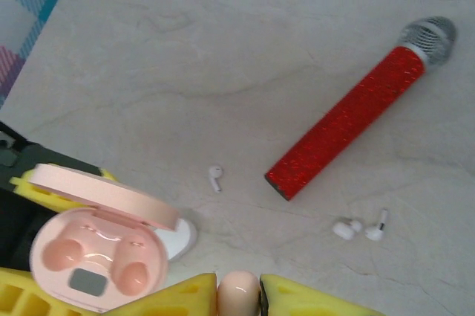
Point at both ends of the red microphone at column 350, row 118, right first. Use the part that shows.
column 452, row 22 and column 275, row 189
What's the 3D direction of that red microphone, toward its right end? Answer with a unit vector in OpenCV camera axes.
(0.71, -0.70, -0.07)
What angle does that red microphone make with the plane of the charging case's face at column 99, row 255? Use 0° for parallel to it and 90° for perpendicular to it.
22°
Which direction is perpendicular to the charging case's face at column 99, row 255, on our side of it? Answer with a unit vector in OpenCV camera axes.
(0.11, -0.34, -0.93)
